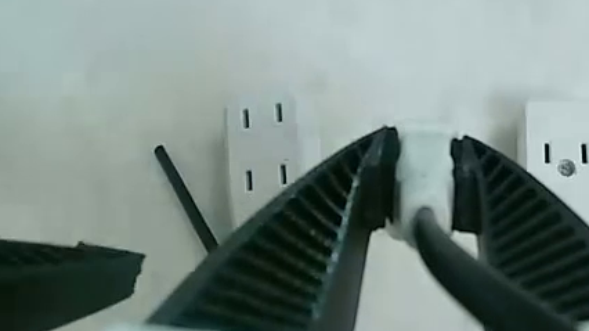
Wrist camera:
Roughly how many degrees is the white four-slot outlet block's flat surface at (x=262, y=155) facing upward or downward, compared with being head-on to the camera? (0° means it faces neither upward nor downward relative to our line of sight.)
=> 12 degrees up
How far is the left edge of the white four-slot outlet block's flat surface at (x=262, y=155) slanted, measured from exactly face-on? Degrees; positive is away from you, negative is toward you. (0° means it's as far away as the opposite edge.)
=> 19
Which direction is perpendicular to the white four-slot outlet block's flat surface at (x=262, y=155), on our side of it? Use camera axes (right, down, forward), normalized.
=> x=-0.28, y=-0.19, z=-0.94
